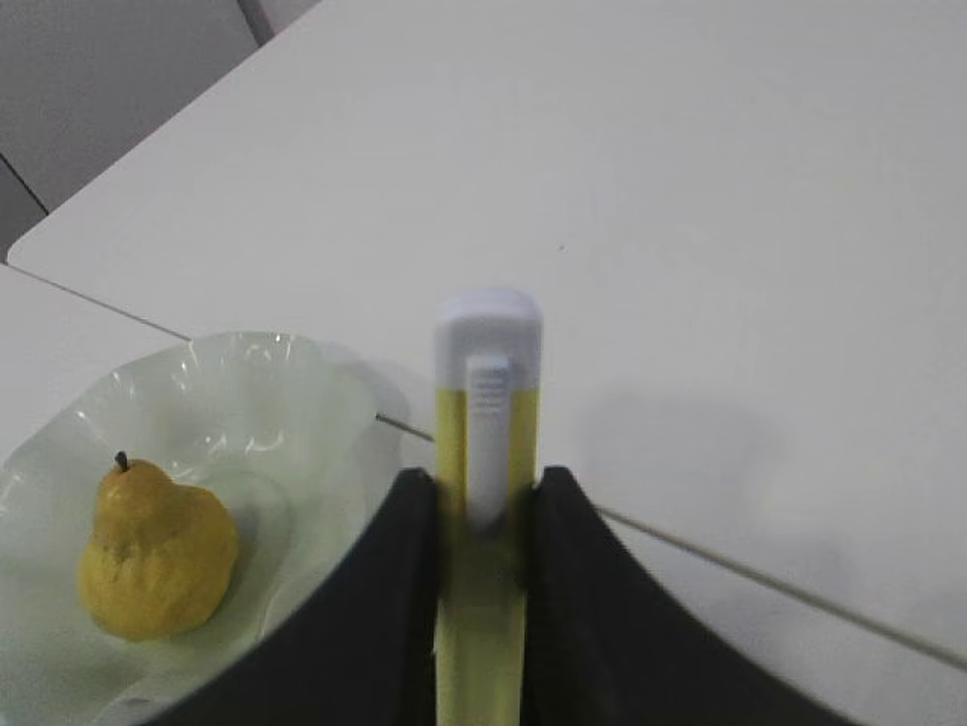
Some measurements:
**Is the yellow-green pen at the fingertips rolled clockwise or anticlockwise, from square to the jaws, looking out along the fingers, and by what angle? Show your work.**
Ends: upper x=481, y=291; lower x=483, y=725
Axis, lower to upper (right, down, forward): (0.00, -0.94, -0.35)
Fingers: (-0.02, -0.45, 0.89)
Result: 0°

